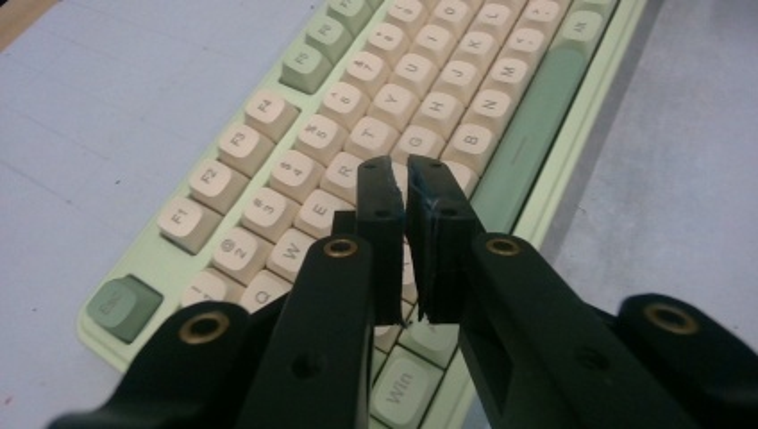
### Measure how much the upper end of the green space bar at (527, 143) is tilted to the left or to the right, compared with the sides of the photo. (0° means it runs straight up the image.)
right by 27 deg

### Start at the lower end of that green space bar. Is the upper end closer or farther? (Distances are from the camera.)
farther

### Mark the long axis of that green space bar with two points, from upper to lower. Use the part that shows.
(577, 45) and (483, 228)

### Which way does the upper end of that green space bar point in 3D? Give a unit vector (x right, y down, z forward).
(0.50, -0.82, 0.28)

